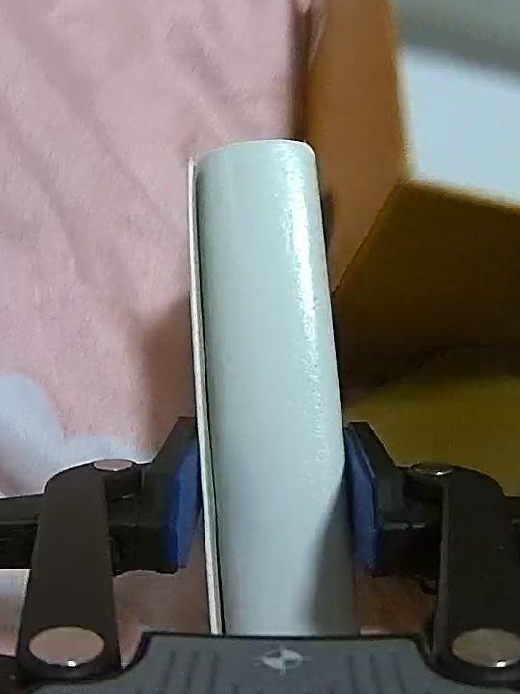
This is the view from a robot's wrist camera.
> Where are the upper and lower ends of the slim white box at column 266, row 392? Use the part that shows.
column 249, row 141 and column 285, row 641
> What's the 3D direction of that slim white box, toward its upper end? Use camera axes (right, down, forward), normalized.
(-0.07, -0.96, 0.26)
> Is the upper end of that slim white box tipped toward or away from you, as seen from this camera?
away
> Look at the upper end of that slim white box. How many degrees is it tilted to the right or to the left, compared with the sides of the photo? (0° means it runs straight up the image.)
left by 4 deg
